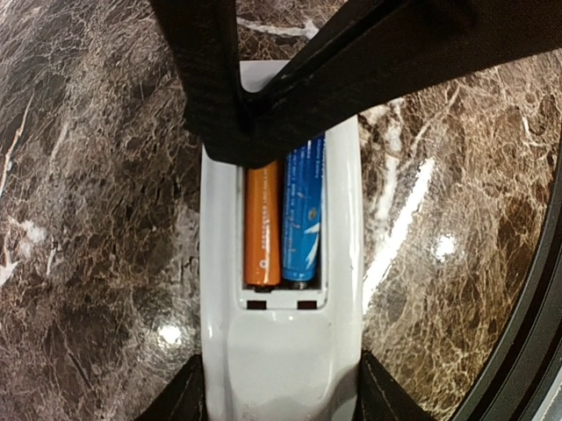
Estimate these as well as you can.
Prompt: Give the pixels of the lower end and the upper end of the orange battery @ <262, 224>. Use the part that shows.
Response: <261, 286> and <263, 162>

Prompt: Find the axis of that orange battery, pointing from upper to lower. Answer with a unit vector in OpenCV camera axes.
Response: x=-0.01, y=0.99, z=-0.13

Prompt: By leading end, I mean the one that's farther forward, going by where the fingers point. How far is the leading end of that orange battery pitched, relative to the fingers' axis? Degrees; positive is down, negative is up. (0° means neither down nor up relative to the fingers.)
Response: -59

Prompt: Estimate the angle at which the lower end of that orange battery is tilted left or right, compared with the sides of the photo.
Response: 1 deg left

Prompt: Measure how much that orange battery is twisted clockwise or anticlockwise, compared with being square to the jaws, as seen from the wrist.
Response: 2 deg clockwise

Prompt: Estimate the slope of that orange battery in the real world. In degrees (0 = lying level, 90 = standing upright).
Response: 1 deg

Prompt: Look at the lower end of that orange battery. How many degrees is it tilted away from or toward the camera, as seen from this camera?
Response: 5 deg toward the camera

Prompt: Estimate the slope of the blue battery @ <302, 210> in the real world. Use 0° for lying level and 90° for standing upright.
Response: 4 deg

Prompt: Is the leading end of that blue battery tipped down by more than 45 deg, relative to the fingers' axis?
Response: no

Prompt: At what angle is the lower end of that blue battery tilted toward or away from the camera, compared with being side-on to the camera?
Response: 3 deg toward the camera

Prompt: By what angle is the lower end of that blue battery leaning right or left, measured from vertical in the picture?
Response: 4 deg left

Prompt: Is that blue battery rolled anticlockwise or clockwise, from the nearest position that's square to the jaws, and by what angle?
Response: 6 deg clockwise

